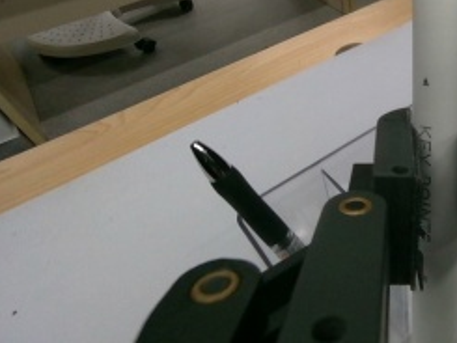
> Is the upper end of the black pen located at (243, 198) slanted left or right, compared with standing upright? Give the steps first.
Ends: upper (193, 142); lower (292, 253)
Axis, lower to upper (right, down, forward): [-0.62, -0.74, -0.28]
Up: [-0.30, -0.65, -0.70]
Result: left
